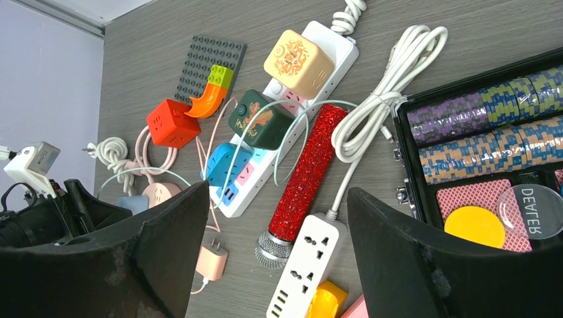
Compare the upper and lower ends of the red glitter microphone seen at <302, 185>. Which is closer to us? Upper.
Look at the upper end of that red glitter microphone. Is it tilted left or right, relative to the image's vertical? Right.
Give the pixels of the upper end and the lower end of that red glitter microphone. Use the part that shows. <336, 106> and <267, 267>
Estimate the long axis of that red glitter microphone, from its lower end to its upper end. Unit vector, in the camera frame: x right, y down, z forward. (0.38, -0.92, -0.10)
